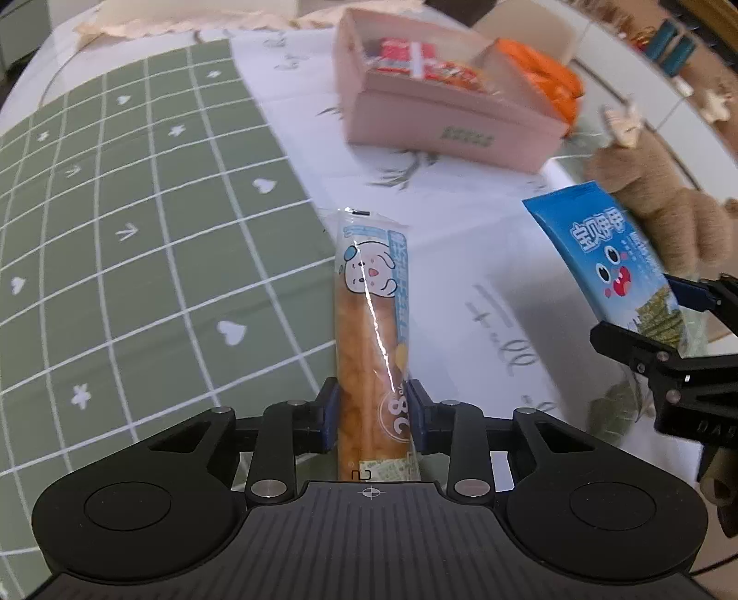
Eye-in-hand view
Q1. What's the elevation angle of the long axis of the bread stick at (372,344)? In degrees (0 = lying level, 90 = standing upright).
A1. 5 degrees

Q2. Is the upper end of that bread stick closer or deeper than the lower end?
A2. Deeper

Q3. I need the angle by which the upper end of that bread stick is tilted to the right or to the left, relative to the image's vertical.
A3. 0 degrees

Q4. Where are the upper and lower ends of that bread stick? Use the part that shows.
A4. (371,206) and (373,482)

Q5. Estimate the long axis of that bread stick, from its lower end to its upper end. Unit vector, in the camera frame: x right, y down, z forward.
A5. (0.00, -0.93, 0.37)

